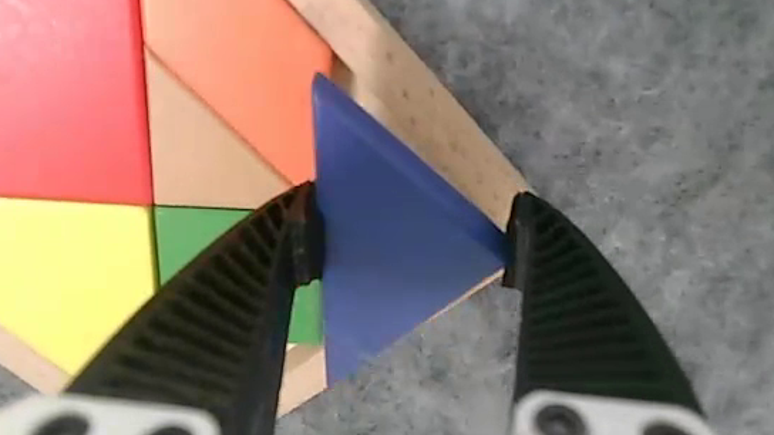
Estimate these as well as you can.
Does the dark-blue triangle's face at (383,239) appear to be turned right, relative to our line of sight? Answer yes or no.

No.

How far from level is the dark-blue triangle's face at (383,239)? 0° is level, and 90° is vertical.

18°.

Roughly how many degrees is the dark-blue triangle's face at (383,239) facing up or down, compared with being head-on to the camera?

Down by 44°.

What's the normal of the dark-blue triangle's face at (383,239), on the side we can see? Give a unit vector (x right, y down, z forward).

[-0.27, 0.64, -0.72]

